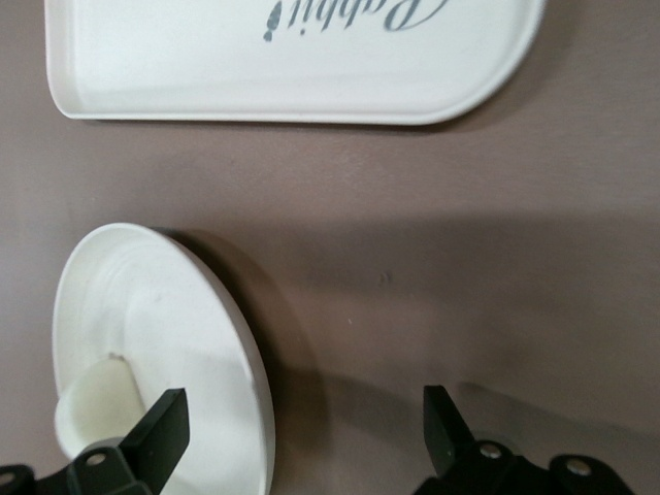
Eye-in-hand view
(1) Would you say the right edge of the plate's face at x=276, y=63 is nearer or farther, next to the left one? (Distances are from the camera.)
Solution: nearer
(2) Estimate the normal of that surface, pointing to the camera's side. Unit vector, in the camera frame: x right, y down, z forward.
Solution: x=-0.55, y=0.10, z=-0.83
